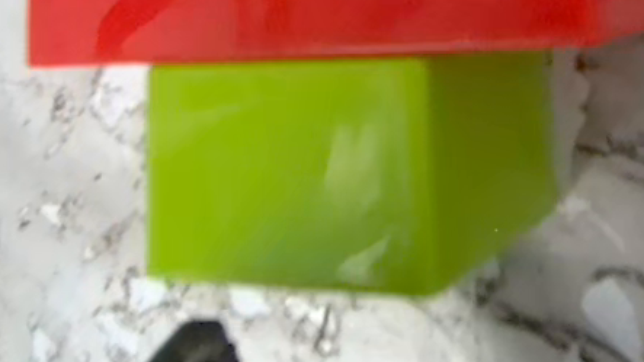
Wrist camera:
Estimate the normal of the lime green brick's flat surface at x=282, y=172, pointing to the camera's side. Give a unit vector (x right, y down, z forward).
x=-0.51, y=0.26, z=-0.82
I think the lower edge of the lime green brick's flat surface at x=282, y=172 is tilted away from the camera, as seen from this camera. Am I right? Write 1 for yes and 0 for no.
1
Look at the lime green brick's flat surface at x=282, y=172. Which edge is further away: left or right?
Left
